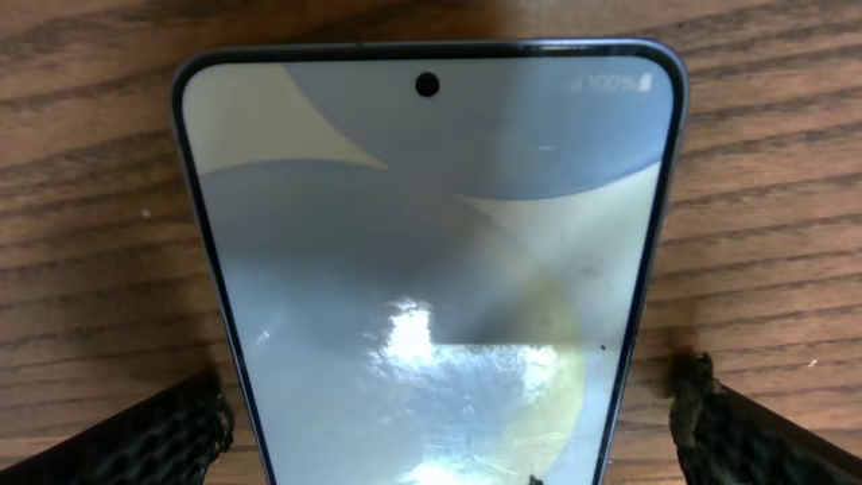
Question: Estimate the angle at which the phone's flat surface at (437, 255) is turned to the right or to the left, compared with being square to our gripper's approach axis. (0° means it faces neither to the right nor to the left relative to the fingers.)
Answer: 1° right

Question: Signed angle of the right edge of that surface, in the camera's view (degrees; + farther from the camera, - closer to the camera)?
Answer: 2

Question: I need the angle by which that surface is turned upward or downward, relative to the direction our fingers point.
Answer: 1° up

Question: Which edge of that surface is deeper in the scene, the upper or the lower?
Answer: lower

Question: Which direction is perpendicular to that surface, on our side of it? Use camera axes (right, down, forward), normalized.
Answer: (0.01, 0.42, -0.91)

